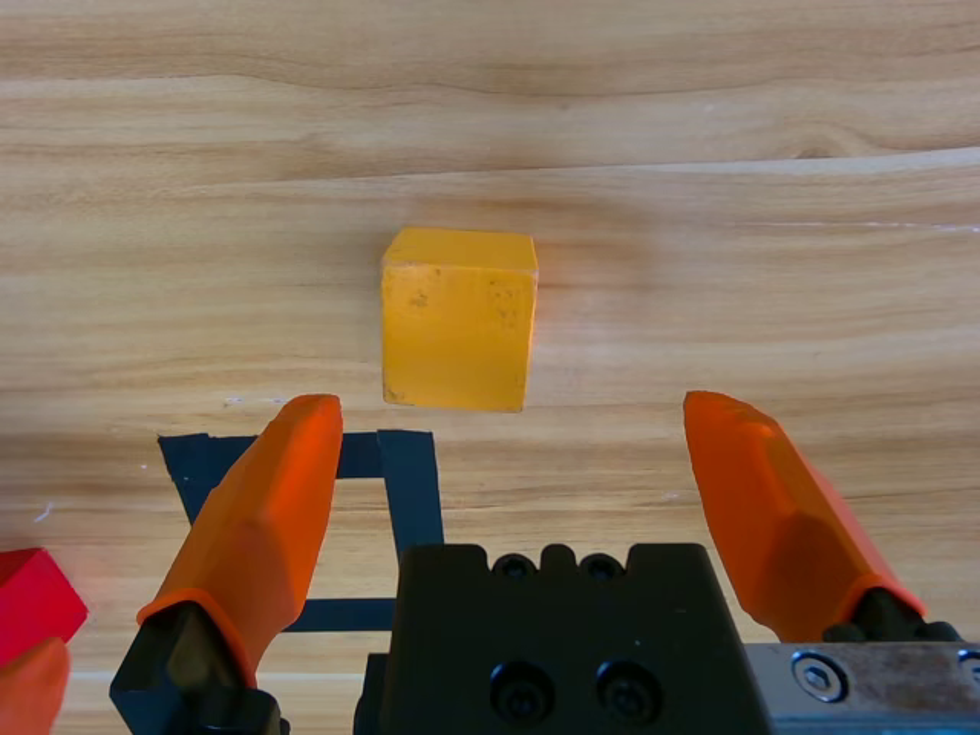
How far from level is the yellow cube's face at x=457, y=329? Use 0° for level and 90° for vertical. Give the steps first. Normal (right, down, forward): x=-0.04, y=0.42, z=-0.91
Up: x=-0.04, y=0.44, z=-0.90
Result: 1°
